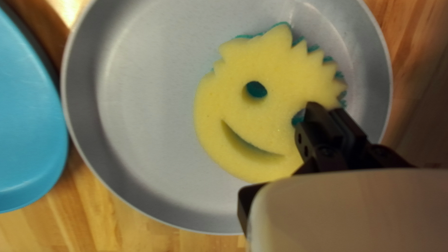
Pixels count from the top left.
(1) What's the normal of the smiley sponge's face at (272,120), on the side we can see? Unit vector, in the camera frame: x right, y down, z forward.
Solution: (-0.15, 0.35, -0.93)
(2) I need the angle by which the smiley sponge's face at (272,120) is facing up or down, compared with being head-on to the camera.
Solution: 19 deg down
